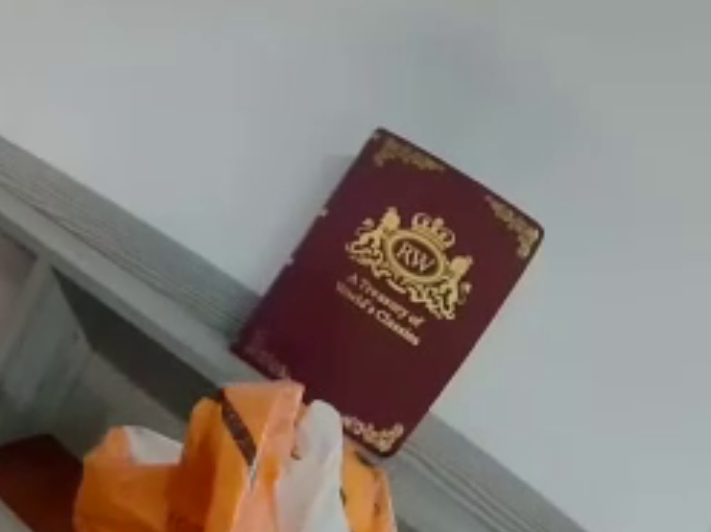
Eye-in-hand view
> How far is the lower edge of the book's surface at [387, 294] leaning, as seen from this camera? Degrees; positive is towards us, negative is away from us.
8
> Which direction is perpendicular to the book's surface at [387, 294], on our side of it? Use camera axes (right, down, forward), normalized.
x=0.00, y=-0.20, z=-0.98
